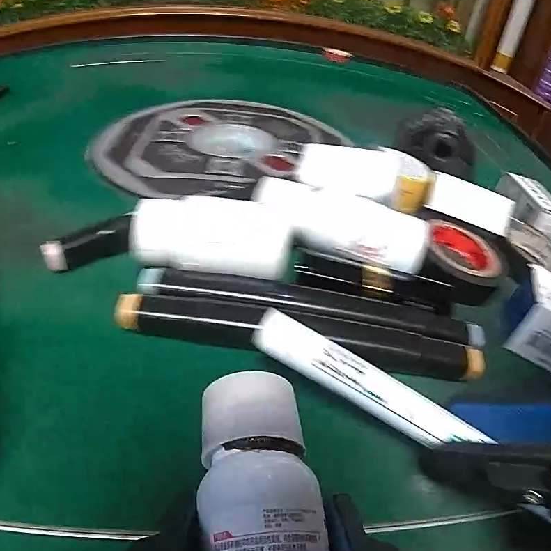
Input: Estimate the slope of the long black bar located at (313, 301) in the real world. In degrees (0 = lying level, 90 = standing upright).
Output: 1°.
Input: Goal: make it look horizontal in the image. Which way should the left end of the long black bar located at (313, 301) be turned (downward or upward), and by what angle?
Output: Turn it downward by 10°.
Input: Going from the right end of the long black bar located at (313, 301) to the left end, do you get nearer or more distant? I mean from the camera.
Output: Nearer.
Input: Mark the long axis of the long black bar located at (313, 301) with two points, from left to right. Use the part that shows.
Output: (139, 277) and (484, 337)
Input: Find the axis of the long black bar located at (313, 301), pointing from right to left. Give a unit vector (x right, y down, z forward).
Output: [-0.98, -0.16, -0.09]
